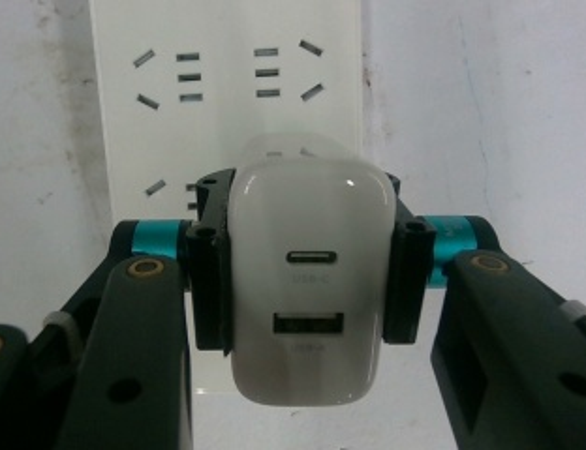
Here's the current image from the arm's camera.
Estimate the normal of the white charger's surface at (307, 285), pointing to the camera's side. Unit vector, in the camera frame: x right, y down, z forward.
[0.05, 0.27, -0.96]
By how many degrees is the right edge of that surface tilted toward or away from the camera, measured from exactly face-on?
5° away
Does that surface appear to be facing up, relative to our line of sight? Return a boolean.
false
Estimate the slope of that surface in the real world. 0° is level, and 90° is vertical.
6°
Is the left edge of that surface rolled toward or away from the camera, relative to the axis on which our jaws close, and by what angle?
2° away
